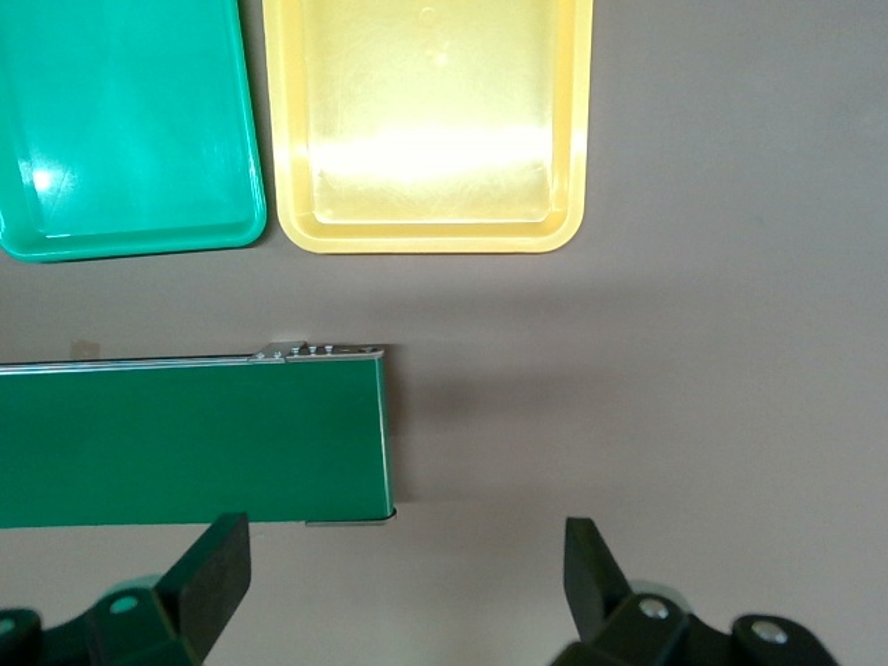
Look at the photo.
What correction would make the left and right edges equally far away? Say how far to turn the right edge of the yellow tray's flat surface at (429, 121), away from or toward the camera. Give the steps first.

Normal (right, down, forward): [-0.04, 0.22, -0.97]
Result: turn it away from the camera by 4 deg

